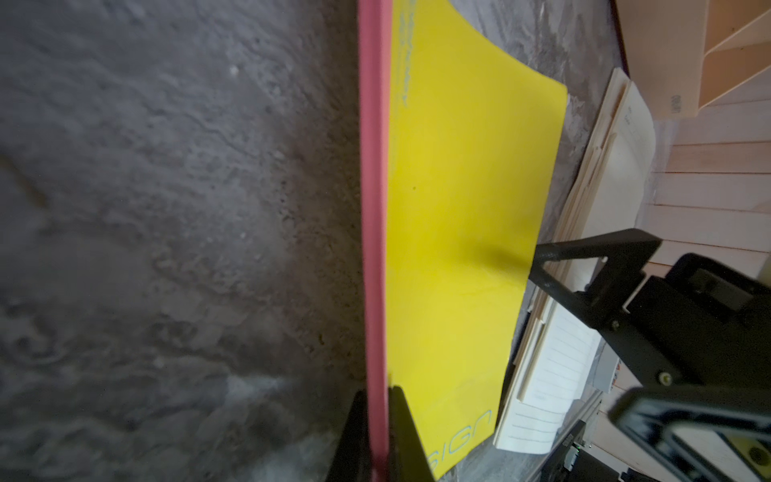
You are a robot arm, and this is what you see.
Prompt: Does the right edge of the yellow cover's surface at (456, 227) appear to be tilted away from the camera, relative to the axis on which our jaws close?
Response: yes

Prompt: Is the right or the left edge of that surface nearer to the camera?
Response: left

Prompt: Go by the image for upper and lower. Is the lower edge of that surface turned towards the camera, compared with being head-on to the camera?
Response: no

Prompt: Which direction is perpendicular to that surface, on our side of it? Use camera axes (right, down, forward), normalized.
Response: x=0.65, y=0.18, z=-0.74

